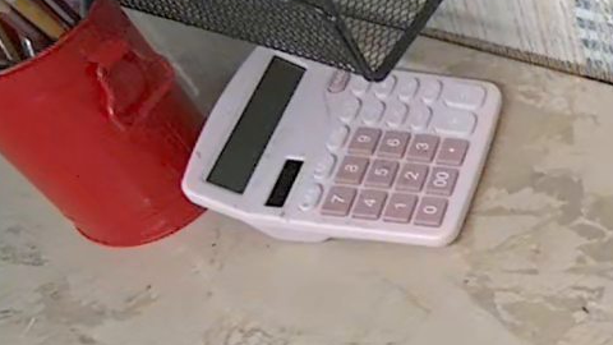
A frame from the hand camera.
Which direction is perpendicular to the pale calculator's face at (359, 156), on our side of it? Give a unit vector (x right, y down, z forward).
(-0.28, -0.65, -0.71)

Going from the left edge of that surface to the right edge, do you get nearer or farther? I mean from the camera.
Nearer

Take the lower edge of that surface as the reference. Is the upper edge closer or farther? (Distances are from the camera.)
Farther

